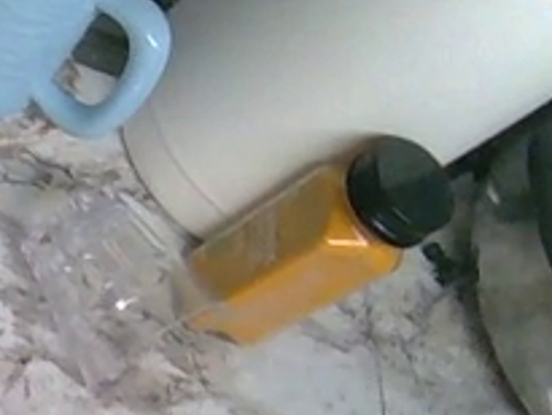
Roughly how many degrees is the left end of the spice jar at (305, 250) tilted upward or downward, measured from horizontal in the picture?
Downward by 29°

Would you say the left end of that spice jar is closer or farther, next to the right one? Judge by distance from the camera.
Farther

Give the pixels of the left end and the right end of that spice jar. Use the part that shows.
(184, 317) and (444, 172)

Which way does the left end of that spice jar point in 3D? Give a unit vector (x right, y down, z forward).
(-0.73, 0.45, 0.51)

